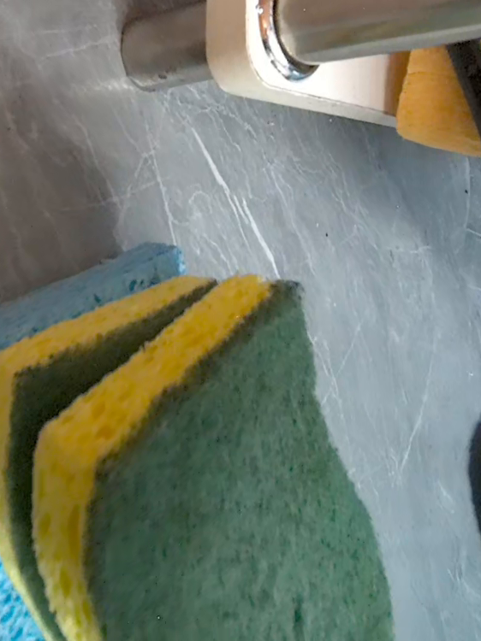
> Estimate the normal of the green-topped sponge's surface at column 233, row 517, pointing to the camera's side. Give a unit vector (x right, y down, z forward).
[0.77, 0.14, -0.63]
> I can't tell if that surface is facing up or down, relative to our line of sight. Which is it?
down
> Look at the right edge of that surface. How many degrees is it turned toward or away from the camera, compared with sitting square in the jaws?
45° away from the camera
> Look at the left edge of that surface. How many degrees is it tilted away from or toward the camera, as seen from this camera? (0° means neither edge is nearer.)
52° toward the camera
